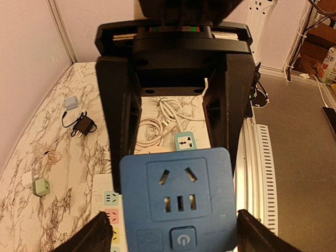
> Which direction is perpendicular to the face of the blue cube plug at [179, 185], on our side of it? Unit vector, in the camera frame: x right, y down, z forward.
(0.01, -0.30, -0.96)
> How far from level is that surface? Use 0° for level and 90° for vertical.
20 degrees
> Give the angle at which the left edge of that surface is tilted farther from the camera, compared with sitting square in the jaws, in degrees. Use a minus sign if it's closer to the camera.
-3
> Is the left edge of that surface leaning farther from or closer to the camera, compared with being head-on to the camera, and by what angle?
4 degrees closer
